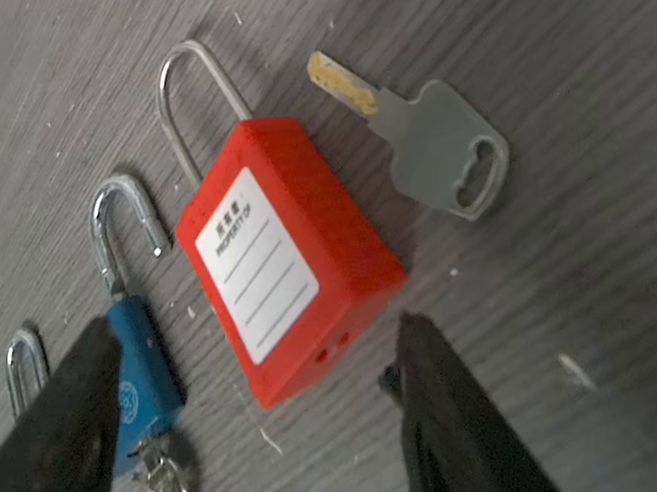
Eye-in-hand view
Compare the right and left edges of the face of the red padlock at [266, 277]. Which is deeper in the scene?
Left.

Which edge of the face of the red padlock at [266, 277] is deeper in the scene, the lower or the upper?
Lower.

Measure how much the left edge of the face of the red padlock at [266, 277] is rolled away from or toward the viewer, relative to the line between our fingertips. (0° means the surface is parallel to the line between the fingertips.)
46 degrees away.

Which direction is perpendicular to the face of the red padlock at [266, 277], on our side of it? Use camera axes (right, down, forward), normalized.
x=-0.63, y=0.17, z=-0.75

